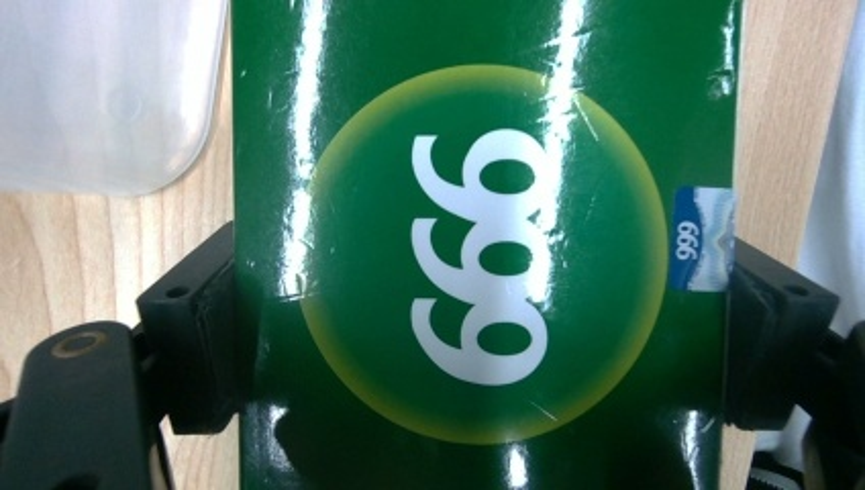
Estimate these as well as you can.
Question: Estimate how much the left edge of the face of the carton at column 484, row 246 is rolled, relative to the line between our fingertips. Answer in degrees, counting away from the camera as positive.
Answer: 1

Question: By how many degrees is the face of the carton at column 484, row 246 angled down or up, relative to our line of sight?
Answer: Down by 3°

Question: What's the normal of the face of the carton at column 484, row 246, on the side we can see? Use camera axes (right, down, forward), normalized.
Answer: (-0.02, 0.05, -1.00)

